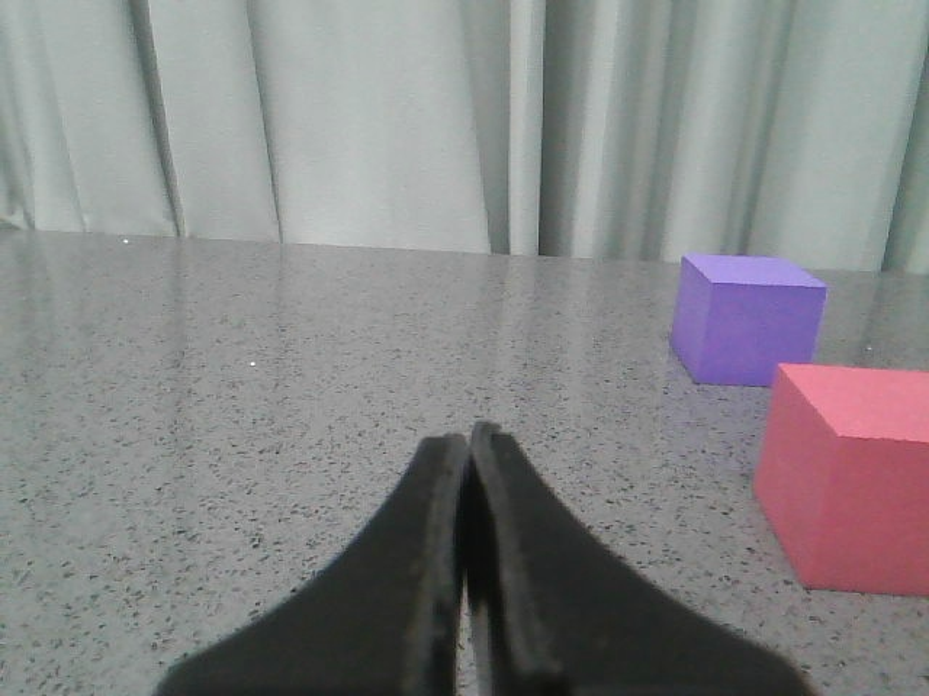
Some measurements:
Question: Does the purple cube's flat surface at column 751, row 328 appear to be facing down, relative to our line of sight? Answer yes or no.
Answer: Yes

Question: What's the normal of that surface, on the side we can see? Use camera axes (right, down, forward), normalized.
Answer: (-0.08, 0.39, -0.92)

